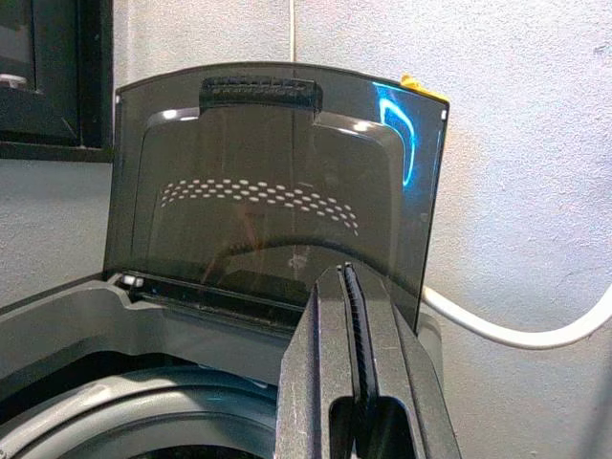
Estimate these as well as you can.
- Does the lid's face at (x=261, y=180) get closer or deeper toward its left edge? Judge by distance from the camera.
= Deeper
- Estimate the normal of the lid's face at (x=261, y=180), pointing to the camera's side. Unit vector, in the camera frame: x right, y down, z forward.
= x=-0.32, y=0.21, z=-0.93
